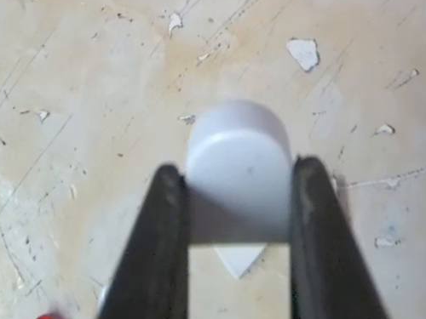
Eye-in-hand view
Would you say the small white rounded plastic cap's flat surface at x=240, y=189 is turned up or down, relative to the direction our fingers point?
Up
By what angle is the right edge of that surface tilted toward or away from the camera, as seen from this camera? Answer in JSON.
{"direction": "away", "degrees": 7}
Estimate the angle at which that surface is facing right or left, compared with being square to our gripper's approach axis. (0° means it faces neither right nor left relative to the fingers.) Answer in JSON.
{"direction": "right", "degrees": 6}
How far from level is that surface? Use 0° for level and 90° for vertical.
38°
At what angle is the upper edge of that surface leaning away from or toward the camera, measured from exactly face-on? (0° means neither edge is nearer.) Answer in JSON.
{"direction": "toward", "degrees": 33}
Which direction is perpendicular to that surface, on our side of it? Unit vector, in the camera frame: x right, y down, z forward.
x=0.06, y=0.51, z=-0.86
